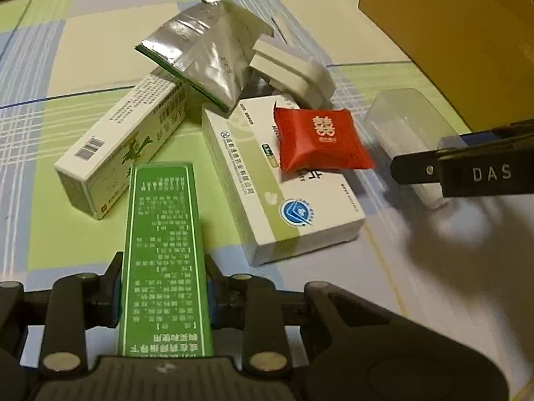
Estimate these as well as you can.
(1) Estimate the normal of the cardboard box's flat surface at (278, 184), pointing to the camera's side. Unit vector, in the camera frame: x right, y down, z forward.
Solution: x=0.17, y=-0.59, z=-0.79
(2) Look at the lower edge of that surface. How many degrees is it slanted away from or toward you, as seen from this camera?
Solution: Toward by 40 degrees
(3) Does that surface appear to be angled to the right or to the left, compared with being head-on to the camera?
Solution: Right
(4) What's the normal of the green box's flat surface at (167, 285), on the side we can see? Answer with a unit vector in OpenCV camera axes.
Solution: x=0.13, y=-0.77, z=-0.63
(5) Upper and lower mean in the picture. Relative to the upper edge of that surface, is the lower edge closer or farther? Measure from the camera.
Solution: Closer
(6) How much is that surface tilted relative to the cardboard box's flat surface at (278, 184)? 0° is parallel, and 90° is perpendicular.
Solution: 14 degrees
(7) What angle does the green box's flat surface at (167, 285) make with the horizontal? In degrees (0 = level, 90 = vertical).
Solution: 15 degrees
